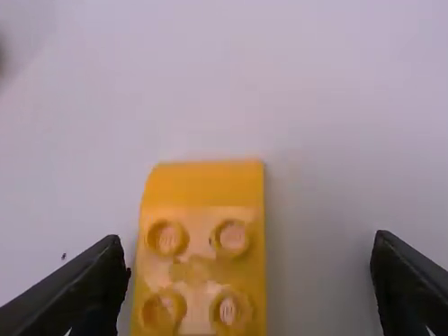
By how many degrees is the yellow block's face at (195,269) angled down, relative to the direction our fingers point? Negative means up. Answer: -45
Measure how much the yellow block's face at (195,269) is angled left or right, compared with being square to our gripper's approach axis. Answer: Left by 2°.
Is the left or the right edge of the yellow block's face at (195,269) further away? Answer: The left edge.
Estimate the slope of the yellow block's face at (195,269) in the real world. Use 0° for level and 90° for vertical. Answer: 2°.
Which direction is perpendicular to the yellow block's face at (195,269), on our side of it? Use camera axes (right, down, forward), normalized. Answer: [-0.09, -0.22, -0.97]
